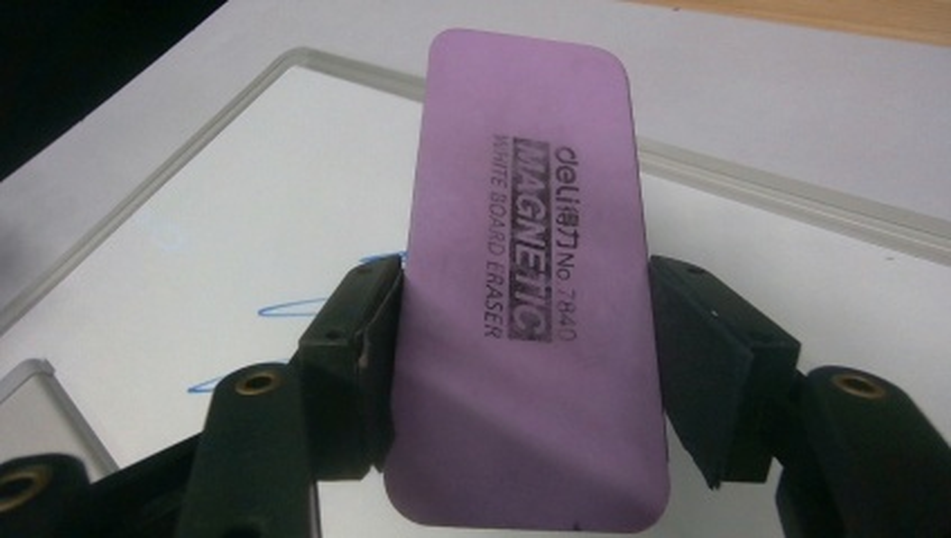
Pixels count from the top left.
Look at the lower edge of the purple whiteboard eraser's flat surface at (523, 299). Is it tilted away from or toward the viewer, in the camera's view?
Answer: Toward
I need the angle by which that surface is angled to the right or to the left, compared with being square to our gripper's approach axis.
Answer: 4 deg right
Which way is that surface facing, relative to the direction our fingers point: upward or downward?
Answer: Up
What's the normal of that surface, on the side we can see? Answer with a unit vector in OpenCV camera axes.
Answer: (0.06, -0.32, -0.94)
